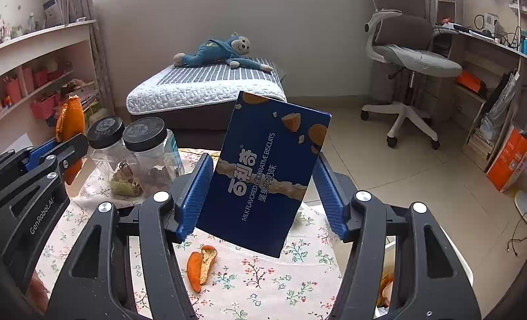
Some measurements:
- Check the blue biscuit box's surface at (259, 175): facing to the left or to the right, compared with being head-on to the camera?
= to the left
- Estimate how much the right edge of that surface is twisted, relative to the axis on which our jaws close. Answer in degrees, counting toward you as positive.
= 7
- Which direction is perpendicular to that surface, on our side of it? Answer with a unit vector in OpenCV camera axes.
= [-0.13, 0.03, -0.99]
